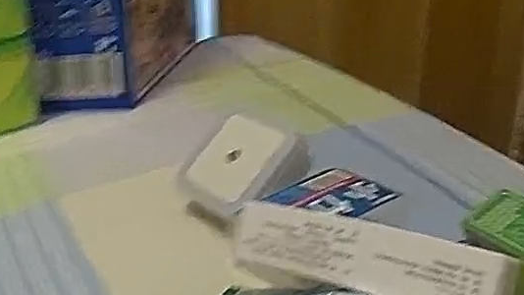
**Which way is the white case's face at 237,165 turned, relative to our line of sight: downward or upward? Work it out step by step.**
Normal (right, down, forward): [-0.48, -0.56, -0.67]
Result: up

